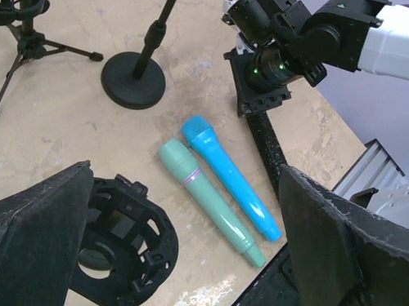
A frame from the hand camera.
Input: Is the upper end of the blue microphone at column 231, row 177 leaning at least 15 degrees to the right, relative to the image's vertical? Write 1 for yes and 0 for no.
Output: 0
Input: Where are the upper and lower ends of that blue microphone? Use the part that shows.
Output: column 189, row 119 and column 277, row 239
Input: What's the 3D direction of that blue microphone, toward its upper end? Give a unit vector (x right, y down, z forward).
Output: x=-0.59, y=-0.81, z=-0.04
